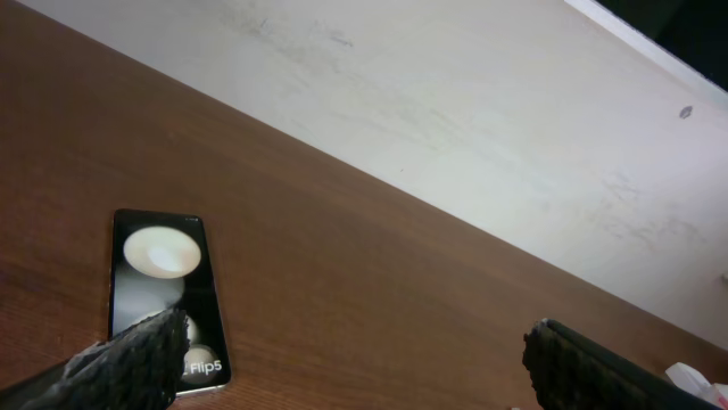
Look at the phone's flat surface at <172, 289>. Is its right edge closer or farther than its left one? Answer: Farther
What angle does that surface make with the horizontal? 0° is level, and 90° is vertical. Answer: 1 degree
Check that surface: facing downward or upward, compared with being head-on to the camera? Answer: Up
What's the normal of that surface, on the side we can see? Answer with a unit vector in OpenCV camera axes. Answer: x=0.46, y=-0.76, z=-0.46
